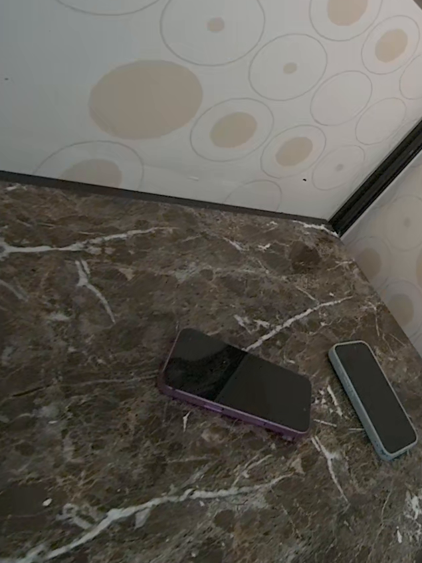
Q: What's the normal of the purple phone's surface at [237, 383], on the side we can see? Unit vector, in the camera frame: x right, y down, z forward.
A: [0.50, -0.66, -0.56]
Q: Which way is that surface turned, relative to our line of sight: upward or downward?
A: up
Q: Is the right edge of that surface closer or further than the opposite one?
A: further
